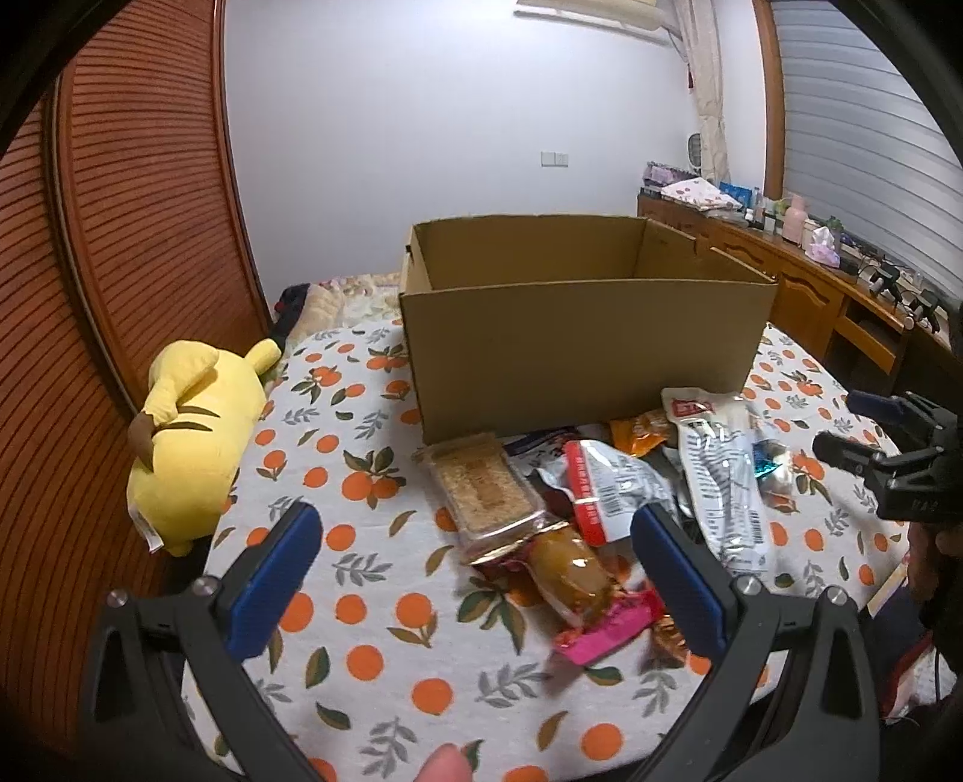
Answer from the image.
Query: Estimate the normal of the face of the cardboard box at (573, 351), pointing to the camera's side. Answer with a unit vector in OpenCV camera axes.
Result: (0.15, 0.63, -0.76)
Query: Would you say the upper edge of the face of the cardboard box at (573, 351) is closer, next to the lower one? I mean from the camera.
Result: Yes
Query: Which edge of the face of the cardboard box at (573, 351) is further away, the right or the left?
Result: Right
